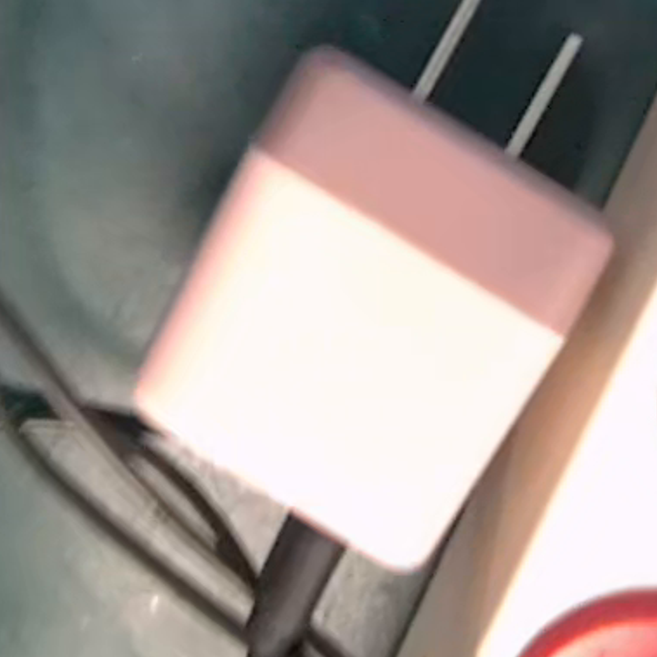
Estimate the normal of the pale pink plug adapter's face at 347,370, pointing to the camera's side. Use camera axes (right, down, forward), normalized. (-0.03, 0.34, -0.94)
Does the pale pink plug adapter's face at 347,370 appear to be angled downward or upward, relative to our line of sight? Down.
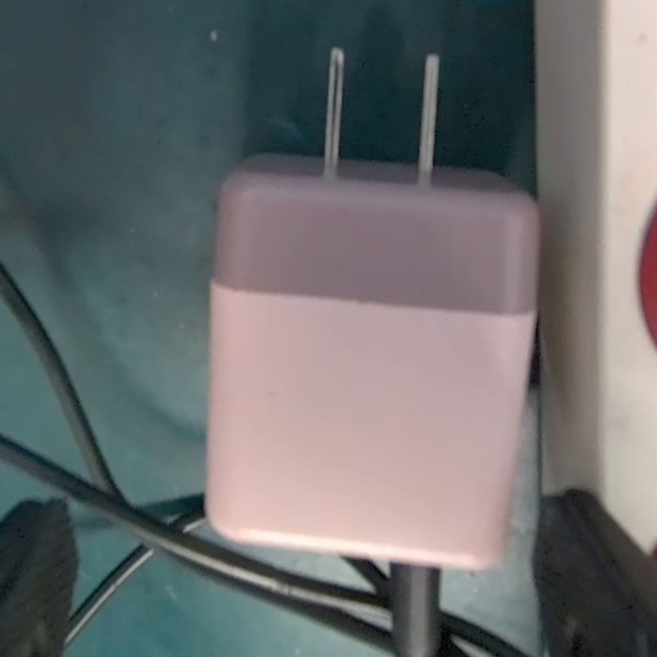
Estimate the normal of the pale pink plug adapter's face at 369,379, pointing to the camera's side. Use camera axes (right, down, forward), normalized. (-0.02, 0.34, -0.94)
